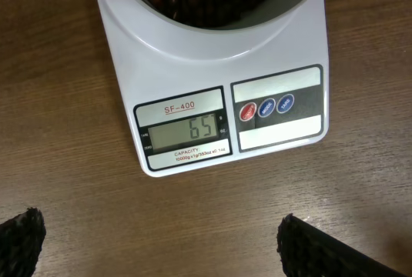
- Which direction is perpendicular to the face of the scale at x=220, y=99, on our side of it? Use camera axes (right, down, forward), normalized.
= (0.18, 0.31, -0.93)
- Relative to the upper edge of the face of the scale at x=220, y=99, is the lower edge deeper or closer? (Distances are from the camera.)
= Deeper.
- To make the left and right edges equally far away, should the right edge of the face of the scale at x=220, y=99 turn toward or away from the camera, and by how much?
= Turn it toward the camera by 14°.
